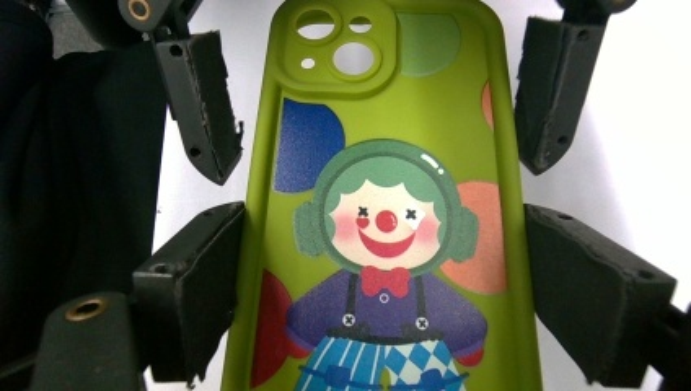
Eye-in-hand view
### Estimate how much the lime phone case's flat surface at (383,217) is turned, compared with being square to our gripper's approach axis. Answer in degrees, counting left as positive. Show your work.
Normal (right, down, forward): x=0.00, y=-0.32, z=-0.95
Fingers: x=0.00, y=-0.31, z=0.95
Result: 1

